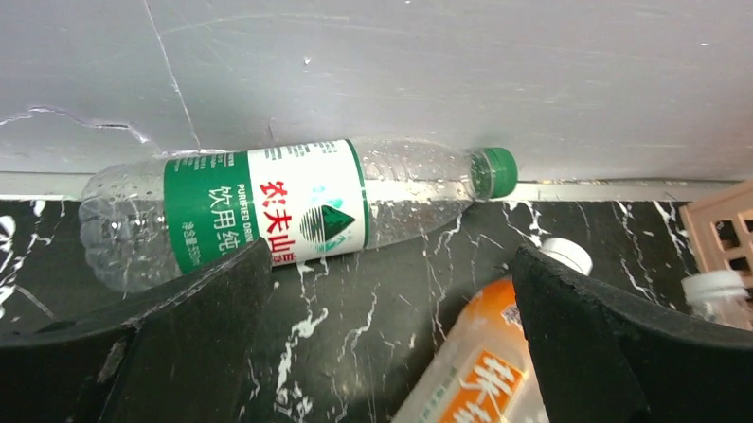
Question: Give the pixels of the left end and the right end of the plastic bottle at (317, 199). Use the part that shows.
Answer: (79, 232) and (516, 172)

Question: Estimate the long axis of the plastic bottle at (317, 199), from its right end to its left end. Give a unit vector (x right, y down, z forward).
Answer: x=-0.94, y=0.14, z=-0.30

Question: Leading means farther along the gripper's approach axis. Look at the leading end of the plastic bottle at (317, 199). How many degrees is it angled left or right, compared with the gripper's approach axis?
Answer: Right by 70°.

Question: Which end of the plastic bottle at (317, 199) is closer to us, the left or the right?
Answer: The left end.

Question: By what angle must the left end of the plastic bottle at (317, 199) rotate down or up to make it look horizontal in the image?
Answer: Turn it up by 8°.

